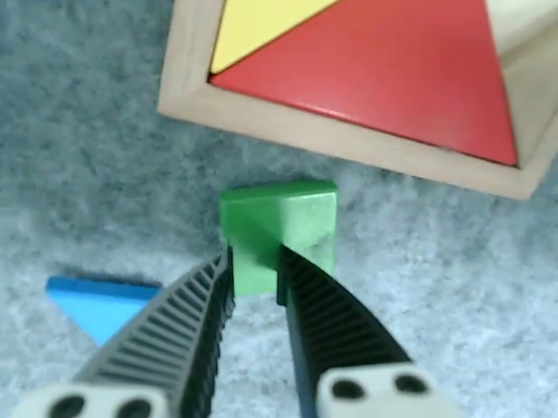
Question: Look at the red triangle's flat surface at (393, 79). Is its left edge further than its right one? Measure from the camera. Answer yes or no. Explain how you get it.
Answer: Normal (right, down, forward): (0.28, 0.44, -0.85)
Result: No

